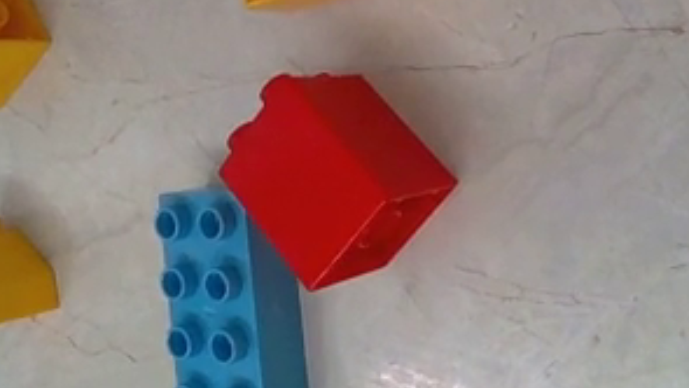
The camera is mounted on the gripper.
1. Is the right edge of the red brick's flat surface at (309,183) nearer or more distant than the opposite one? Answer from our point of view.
nearer
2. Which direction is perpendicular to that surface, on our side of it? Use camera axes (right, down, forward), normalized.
(-0.57, 0.11, -0.81)
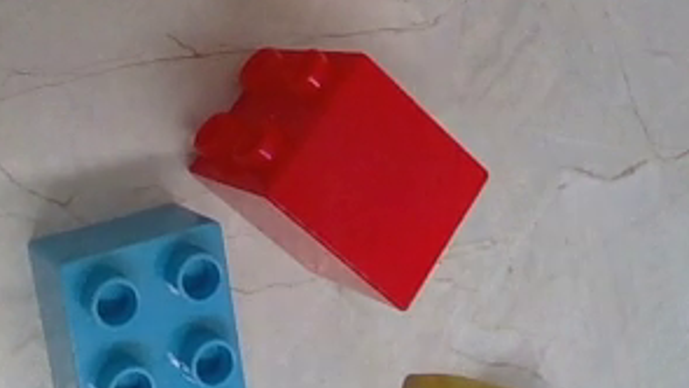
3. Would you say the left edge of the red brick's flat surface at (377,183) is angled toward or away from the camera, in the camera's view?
toward the camera
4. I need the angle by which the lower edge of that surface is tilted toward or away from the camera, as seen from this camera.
10 degrees away from the camera
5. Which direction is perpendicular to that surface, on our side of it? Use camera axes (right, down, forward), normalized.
(0.56, 0.15, -0.81)
